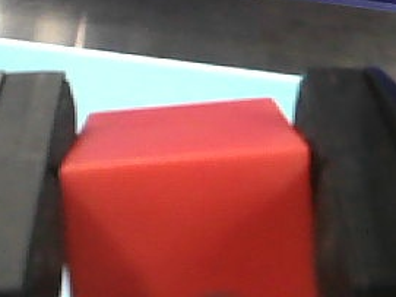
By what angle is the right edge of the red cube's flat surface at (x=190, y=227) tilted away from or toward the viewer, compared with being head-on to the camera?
6° away.
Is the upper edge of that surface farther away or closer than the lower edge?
Closer.
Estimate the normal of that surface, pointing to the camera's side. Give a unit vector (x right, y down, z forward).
[0.09, 0.46, -0.88]
